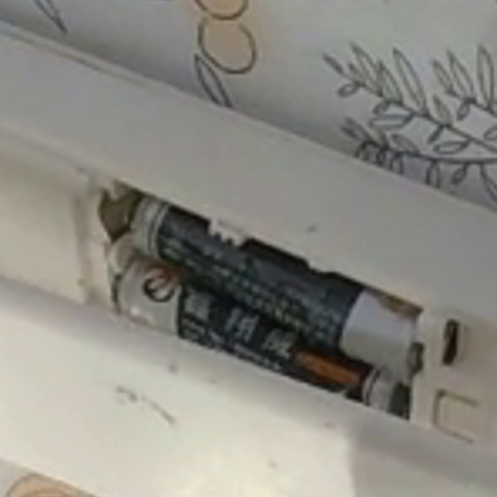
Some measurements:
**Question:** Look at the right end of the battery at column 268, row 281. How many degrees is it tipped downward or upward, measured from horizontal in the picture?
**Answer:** down by 25°

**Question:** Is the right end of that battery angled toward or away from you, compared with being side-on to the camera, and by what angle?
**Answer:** toward by 30°

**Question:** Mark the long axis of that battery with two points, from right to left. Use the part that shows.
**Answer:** column 424, row 353 and column 106, row 206

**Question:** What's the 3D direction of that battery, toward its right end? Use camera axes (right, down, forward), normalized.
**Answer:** [0.78, 0.36, -0.51]

